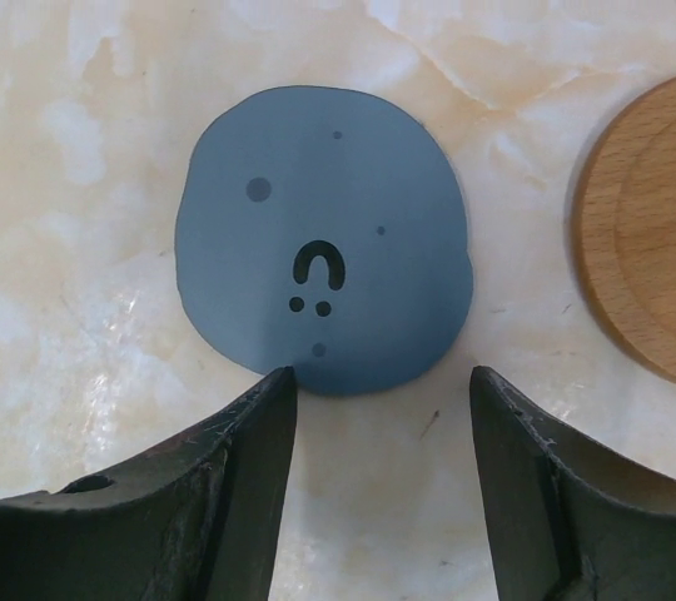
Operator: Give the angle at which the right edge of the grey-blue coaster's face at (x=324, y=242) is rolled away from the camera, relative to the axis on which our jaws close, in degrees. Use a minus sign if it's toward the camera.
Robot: -2
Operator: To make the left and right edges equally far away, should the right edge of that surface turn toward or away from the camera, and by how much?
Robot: Turn it 9° away from the camera
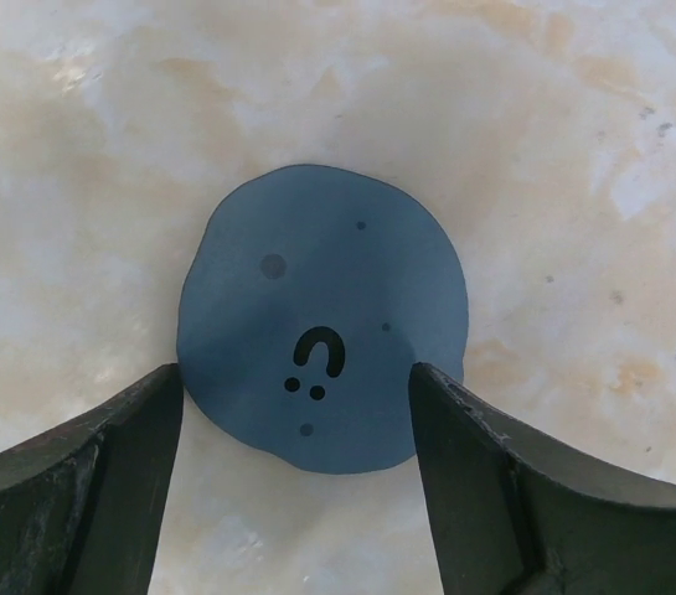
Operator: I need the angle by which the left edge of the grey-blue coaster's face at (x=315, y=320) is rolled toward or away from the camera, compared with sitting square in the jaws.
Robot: 4° toward
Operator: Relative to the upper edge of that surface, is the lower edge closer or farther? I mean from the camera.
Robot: Farther
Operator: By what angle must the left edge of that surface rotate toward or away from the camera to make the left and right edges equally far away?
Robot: Turn it 5° away from the camera
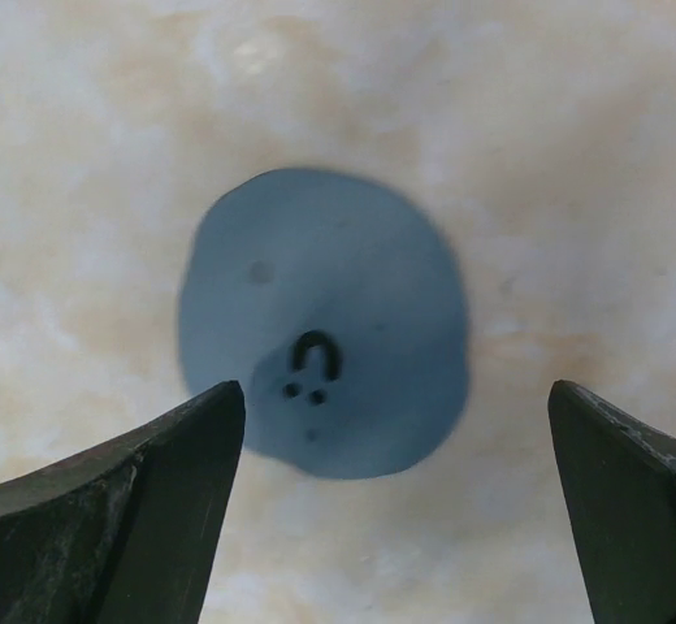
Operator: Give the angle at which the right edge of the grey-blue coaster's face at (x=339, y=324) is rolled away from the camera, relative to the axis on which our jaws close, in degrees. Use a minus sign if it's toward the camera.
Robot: -5
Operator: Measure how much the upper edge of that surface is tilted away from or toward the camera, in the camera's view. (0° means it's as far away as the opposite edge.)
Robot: 7° toward
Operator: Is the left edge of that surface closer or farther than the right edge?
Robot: Farther
